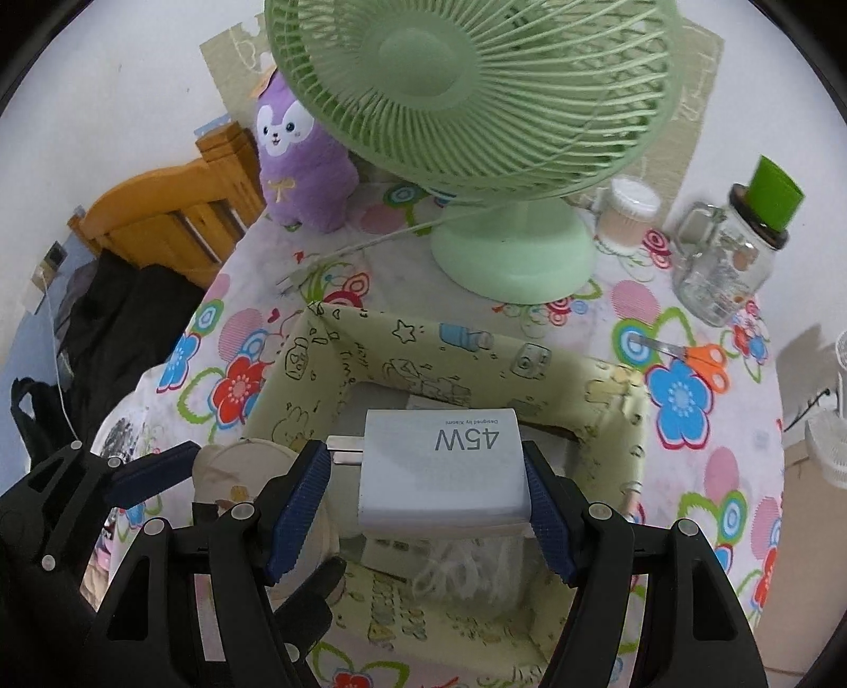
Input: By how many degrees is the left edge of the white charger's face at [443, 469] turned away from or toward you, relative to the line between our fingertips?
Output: 1 degree away from me
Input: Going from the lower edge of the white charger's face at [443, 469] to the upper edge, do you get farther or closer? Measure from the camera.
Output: Farther
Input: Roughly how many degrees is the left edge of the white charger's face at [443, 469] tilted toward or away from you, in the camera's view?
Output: 3 degrees toward me
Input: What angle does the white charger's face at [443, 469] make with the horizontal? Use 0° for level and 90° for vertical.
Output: 11 degrees
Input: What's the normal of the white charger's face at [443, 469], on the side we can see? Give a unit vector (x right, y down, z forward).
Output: (0.00, -0.63, -0.78)
